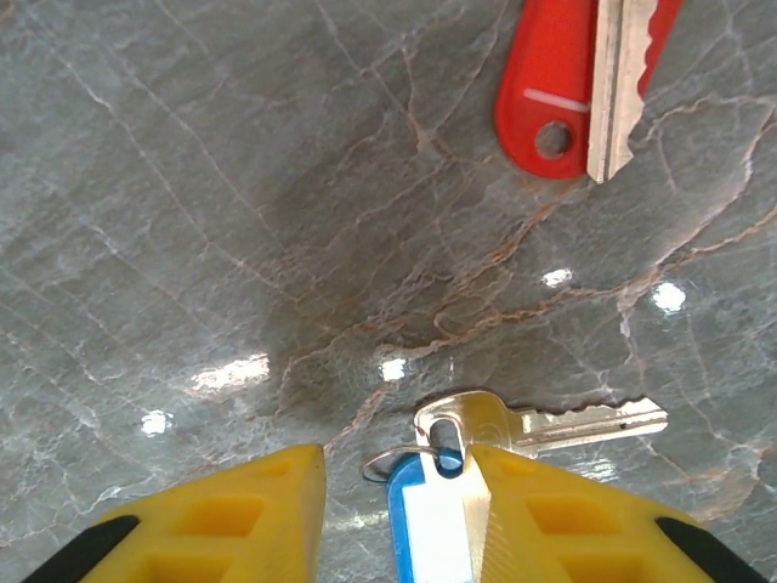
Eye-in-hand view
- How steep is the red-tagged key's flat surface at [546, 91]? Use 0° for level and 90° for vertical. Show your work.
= Normal (right, down, forward): (-0.11, 0.42, -0.90)
Up: (-0.03, 0.39, -0.92)
Result: 5°.
